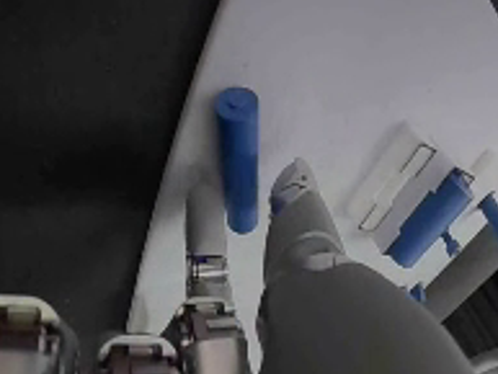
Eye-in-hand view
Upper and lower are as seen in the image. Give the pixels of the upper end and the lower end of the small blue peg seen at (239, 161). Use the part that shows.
(235, 88) and (243, 233)
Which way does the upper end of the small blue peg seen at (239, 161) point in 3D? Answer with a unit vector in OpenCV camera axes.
x=-0.03, y=-0.74, z=-0.67
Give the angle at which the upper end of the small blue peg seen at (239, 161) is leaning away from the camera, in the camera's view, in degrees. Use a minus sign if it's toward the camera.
-40
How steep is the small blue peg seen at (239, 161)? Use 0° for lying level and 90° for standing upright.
5 degrees
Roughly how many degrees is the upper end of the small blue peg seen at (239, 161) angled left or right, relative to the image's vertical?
left by 3 degrees
